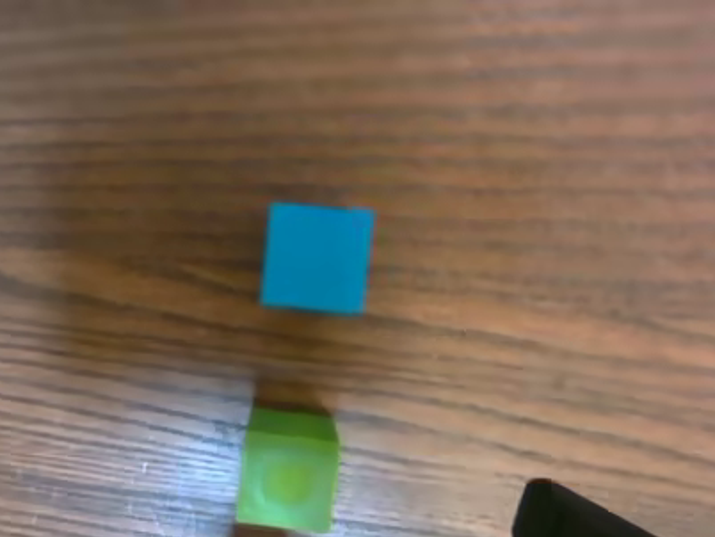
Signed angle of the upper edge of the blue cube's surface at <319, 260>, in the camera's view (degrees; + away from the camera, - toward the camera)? 1
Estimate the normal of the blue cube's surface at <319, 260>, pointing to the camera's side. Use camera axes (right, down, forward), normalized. (0.05, 0.00, -1.00)
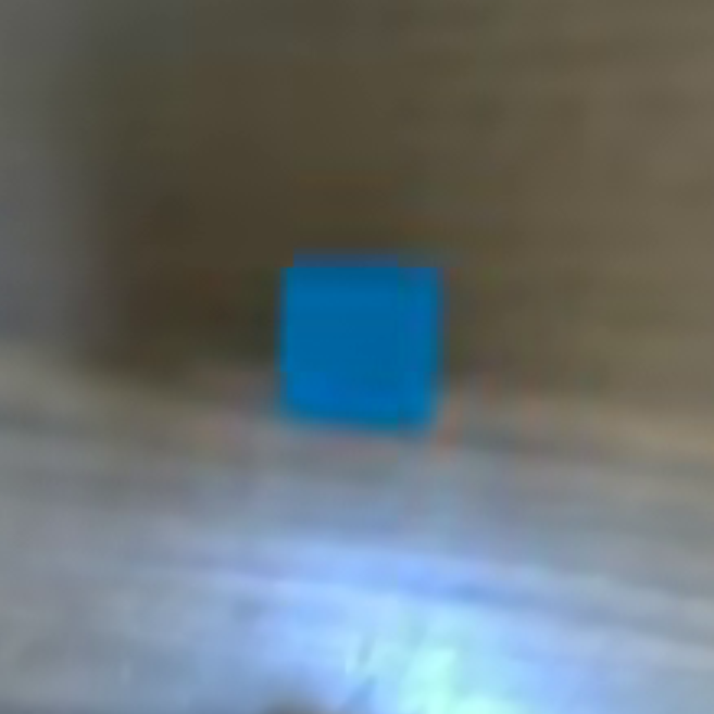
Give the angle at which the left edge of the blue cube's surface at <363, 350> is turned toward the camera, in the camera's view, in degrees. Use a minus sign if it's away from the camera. -4
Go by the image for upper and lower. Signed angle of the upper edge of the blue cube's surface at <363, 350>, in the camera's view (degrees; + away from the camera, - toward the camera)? -1
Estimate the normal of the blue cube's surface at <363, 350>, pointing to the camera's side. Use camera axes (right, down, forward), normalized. (-0.08, 0.02, -1.00)
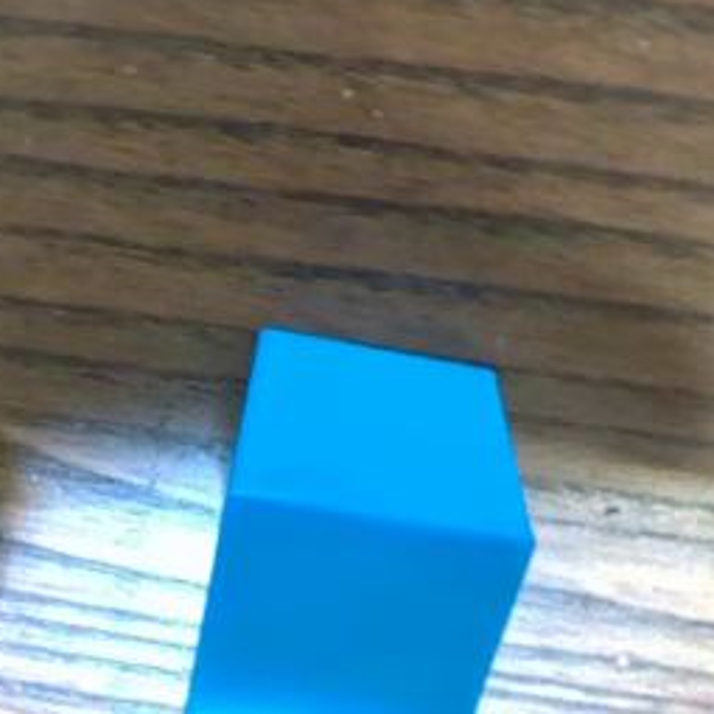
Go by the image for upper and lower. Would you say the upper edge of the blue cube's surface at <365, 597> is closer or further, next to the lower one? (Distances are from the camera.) closer
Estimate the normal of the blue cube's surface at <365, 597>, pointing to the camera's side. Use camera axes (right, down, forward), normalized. (-0.03, 0.49, -0.87)
